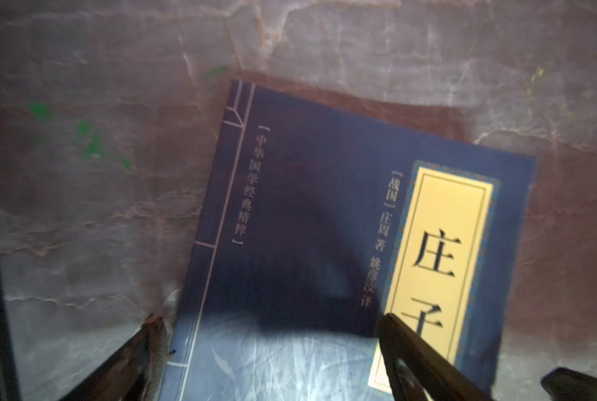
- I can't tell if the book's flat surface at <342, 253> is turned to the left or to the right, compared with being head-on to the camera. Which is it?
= To the right.
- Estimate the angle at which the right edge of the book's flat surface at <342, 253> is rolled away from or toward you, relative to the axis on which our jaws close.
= 2 degrees toward me.
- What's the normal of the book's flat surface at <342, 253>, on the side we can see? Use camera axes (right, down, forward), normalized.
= x=0.07, y=-0.02, z=-1.00
